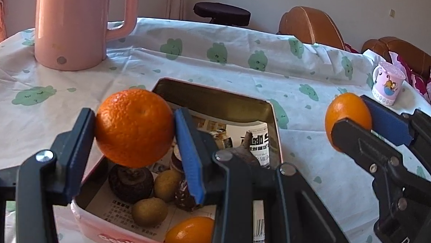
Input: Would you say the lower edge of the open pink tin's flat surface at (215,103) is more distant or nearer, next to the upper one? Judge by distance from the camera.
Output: More distant.
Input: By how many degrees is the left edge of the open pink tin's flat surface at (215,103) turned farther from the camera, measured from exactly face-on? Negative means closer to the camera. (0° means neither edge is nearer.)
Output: 8
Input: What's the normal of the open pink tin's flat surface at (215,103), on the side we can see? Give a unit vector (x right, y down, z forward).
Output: x=-0.12, y=0.63, z=-0.77
